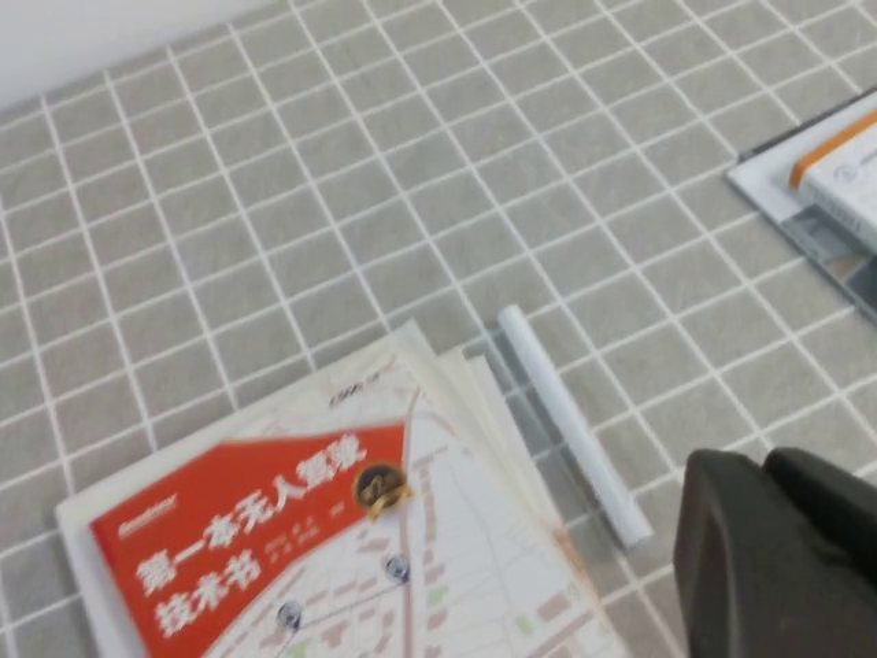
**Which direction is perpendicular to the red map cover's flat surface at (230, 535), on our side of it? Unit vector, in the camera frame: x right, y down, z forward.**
[-0.12, -0.48, -0.87]

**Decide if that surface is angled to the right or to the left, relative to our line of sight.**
left

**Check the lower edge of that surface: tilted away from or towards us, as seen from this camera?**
towards

